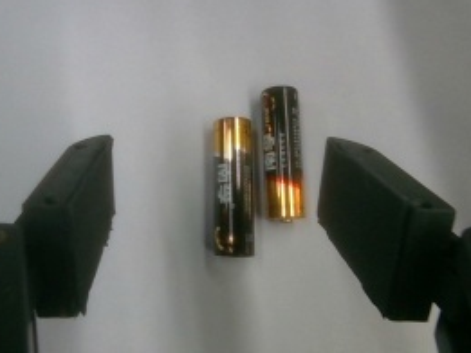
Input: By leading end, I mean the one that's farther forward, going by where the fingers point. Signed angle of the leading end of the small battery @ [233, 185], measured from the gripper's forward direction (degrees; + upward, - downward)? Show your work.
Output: Ends: upper [232, 117]; lower [233, 255]
Axis, lower to upper (right, down, forward): [0.00, -0.99, 0.12]
Fingers: [-0.13, -0.40, 0.91]
Result: 59
